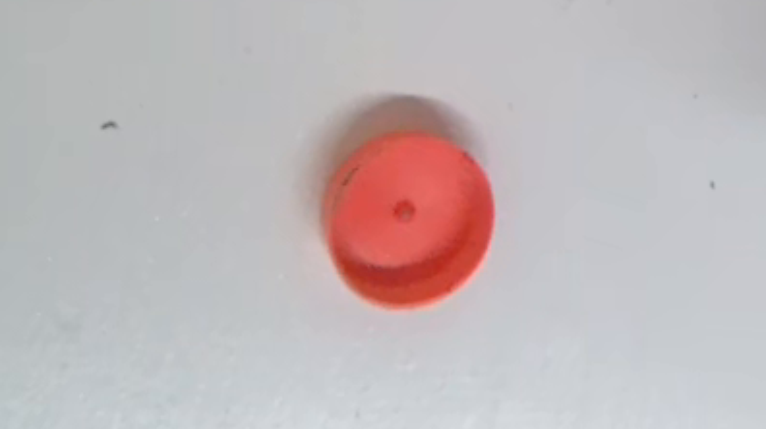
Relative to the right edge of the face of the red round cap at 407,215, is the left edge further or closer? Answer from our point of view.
closer
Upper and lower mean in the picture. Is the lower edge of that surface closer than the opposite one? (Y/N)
N
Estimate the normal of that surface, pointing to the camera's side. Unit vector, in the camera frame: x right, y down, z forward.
[0.22, 0.24, -0.94]
